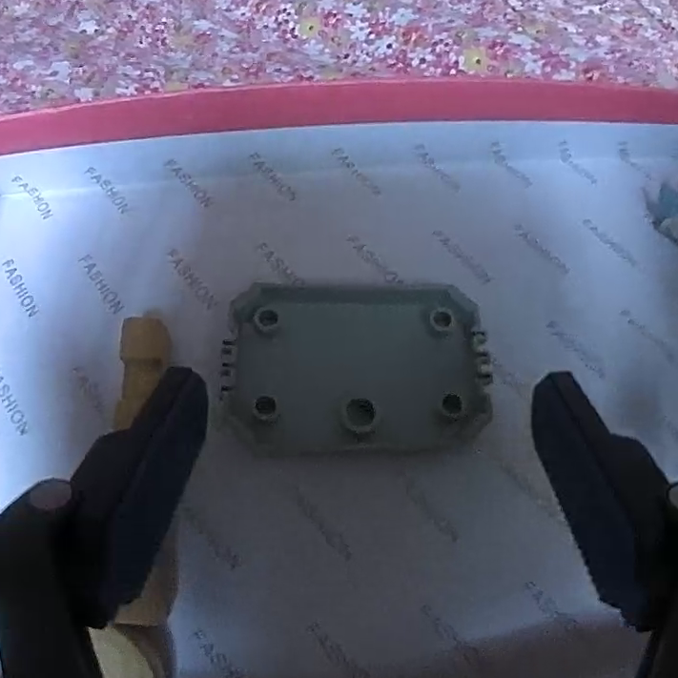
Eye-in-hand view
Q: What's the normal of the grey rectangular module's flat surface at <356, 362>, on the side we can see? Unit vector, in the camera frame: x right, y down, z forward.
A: x=0.07, y=-0.35, z=-0.94
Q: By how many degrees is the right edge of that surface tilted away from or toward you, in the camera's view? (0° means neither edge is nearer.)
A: Away from me by 6 degrees.
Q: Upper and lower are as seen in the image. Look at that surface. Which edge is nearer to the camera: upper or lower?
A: The lower edge.
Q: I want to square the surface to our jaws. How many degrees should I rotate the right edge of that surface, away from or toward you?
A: Turn it toward me by 6 degrees.
